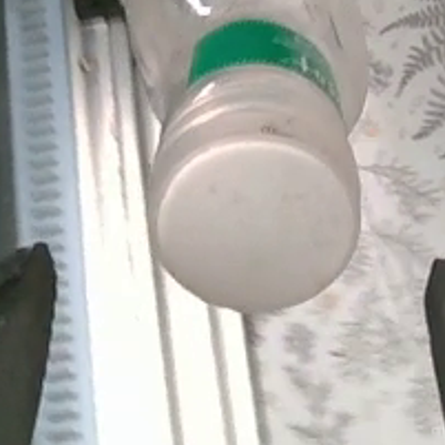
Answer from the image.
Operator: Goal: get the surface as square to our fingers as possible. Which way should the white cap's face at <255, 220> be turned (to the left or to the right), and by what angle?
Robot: Turn it left by 1°
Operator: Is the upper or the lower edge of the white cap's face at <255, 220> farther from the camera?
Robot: Lower
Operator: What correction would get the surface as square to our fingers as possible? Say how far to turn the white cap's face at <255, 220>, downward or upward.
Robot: Turn it down by 29°
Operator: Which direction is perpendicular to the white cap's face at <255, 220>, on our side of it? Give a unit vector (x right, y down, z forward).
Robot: (-0.02, 0.42, -0.91)
